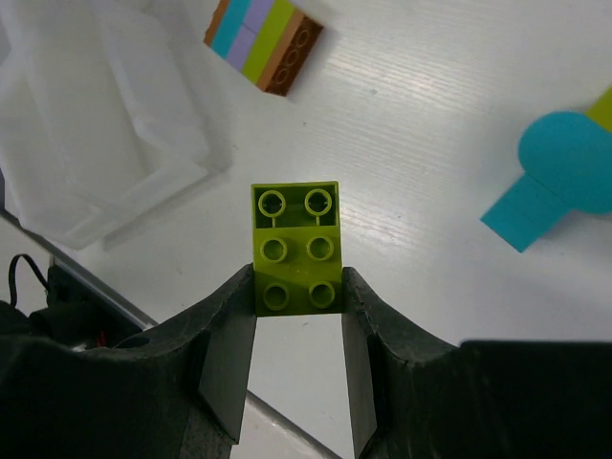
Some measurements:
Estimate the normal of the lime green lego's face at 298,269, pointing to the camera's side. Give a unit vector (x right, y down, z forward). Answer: [-0.08, -0.06, -0.99]
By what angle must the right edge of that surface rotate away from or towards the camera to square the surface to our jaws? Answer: turn it away from the camera by 3 degrees
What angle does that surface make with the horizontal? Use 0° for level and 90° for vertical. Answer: 29 degrees
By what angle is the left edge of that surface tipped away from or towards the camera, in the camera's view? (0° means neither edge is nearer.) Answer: away by 6 degrees
